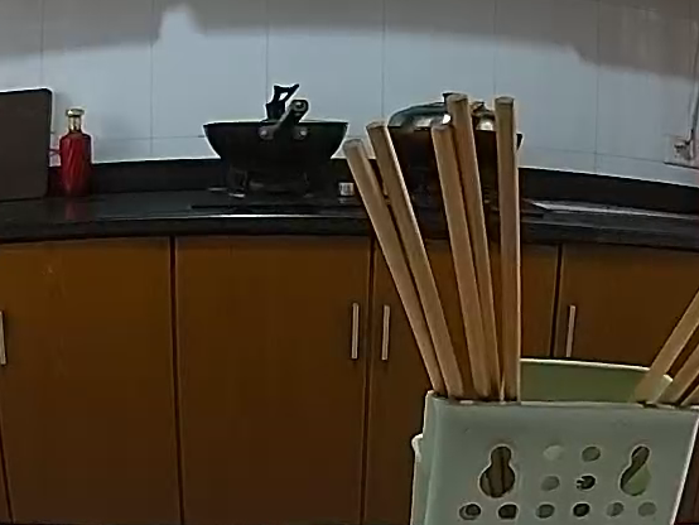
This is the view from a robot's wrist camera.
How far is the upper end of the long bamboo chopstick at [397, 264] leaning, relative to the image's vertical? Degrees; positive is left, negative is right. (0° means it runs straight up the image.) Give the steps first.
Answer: Ends: upper [352, 140]; lower [441, 390]
Result: 20
